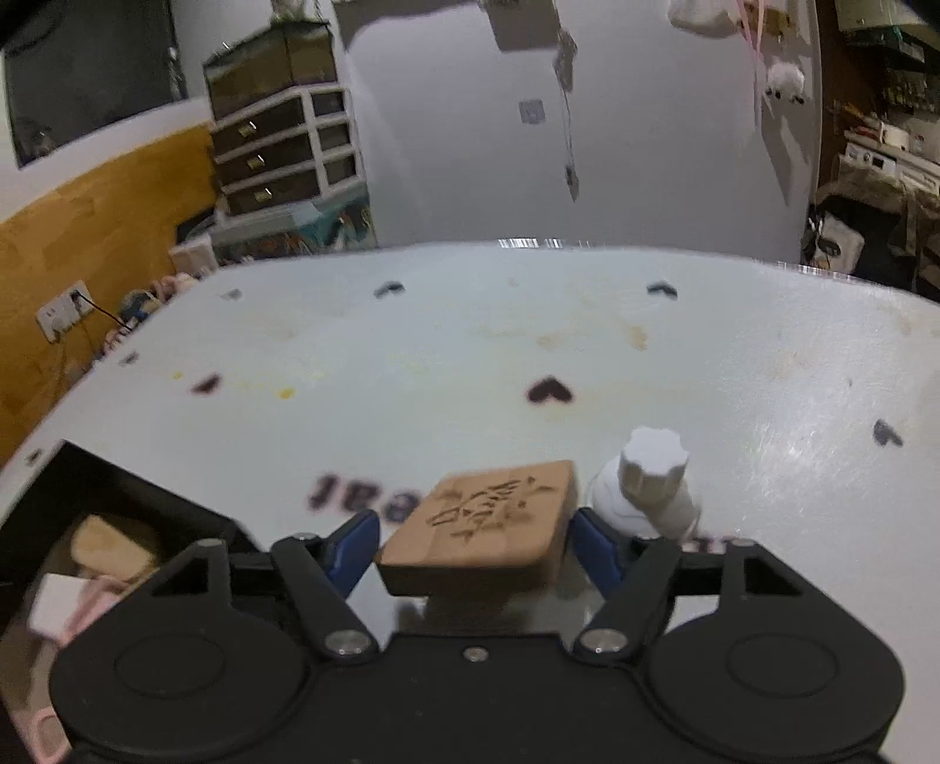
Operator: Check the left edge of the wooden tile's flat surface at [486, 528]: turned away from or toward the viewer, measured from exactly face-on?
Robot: Away.
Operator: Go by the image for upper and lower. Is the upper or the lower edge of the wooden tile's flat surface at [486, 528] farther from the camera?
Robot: Upper.
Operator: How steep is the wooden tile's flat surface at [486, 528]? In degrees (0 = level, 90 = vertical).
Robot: 16°.
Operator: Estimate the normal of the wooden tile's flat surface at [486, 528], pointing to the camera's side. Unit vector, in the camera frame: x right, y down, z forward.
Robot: [-0.21, -0.91, -0.36]
